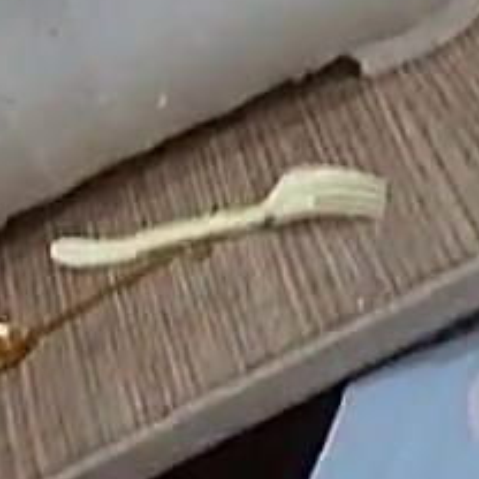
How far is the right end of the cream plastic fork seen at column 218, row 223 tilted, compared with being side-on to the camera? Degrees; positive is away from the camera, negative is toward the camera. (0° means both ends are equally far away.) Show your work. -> Ends: right column 386, row 177; left column 52, row 270
Axis, left to right (right, down, forward): [0.88, -0.23, -0.41]
Result: -25
